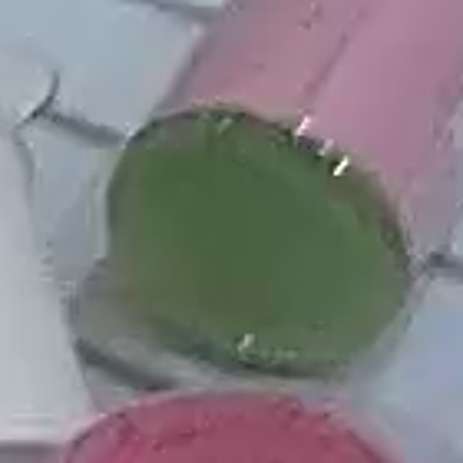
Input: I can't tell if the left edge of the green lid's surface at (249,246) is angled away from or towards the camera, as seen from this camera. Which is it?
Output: Away.
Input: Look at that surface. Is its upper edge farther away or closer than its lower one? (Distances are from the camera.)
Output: Closer.
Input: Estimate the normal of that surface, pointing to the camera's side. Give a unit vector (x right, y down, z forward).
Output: [-0.34, 0.52, -0.79]
